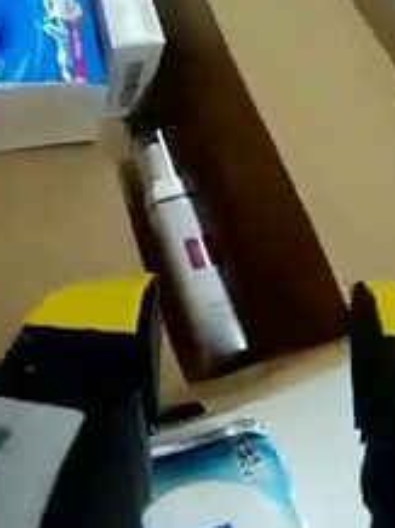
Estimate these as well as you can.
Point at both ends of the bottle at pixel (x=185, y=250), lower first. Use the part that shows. (x=228, y=363) and (x=147, y=135)
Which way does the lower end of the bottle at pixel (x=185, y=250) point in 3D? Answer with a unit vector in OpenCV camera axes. [0.32, 0.91, -0.28]
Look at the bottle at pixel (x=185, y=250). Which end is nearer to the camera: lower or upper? lower
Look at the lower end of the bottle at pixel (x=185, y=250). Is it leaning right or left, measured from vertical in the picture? right
